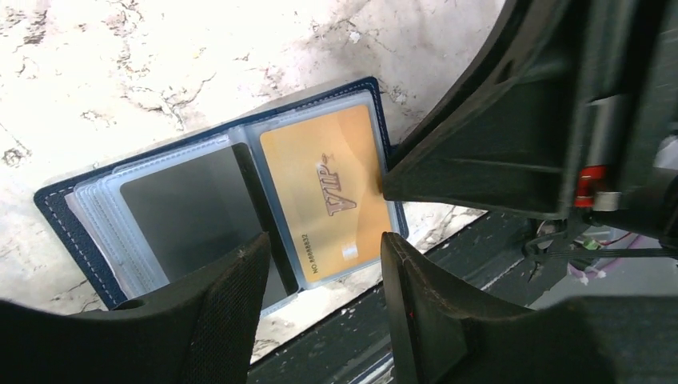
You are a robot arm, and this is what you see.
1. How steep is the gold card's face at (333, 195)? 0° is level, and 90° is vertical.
7 deg
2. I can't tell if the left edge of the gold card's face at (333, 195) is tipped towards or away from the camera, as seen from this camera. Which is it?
Towards
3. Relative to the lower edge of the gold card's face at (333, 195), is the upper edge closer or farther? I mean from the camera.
Closer
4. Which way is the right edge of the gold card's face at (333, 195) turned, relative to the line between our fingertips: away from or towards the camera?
Away
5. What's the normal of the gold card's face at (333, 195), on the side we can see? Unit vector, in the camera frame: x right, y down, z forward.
[0.37, 0.25, -0.89]
